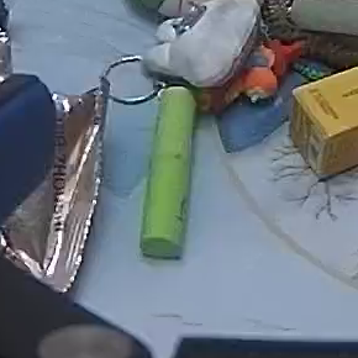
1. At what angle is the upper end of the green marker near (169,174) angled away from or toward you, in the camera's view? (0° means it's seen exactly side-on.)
34 deg away
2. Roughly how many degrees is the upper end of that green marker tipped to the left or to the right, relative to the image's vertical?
8 deg right
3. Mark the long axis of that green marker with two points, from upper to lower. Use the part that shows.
(182,86) and (158,260)
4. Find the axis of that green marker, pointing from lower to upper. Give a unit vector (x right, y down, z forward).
x=0.12, y=-0.82, z=0.56
